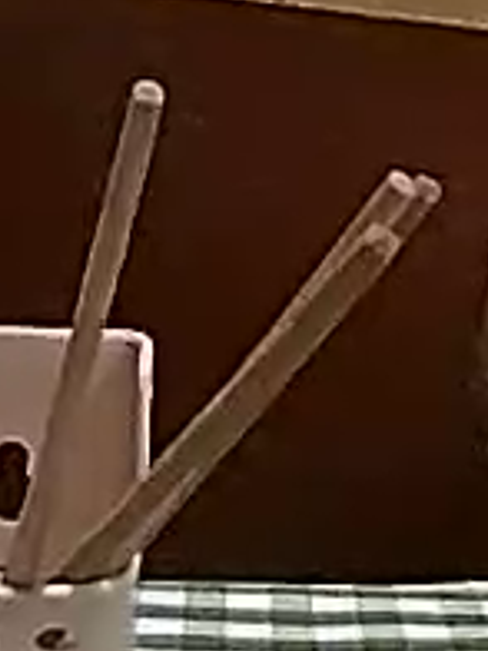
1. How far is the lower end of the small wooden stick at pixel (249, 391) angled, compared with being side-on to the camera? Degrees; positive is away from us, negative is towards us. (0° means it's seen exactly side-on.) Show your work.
Ends: lower (66, 601); upper (429, 177)
Axis, upper to lower (right, down, forward): (-0.50, 0.62, 0.60)
Result: 39
